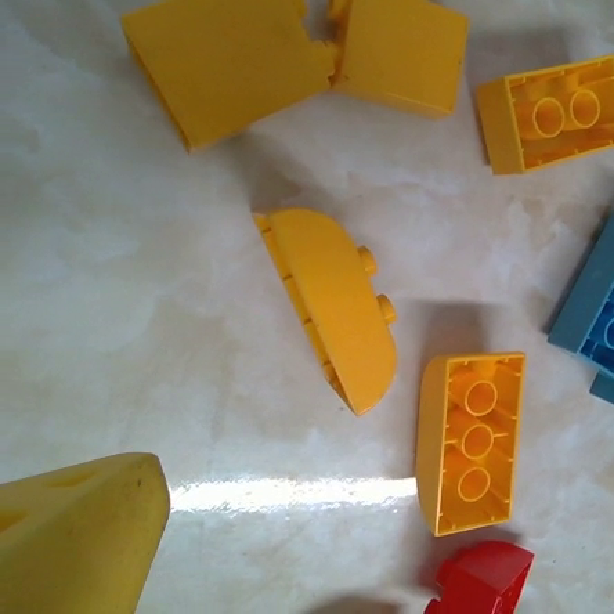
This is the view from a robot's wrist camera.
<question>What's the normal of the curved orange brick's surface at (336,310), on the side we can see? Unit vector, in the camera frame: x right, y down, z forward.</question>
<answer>[0.20, 0.19, -0.96]</answer>
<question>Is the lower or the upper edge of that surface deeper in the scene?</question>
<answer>lower</answer>
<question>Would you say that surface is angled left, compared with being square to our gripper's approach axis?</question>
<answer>no</answer>
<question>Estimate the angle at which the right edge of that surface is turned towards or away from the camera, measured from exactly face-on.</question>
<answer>15 degrees away</answer>
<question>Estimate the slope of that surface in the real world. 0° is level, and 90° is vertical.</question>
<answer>1 degree</answer>
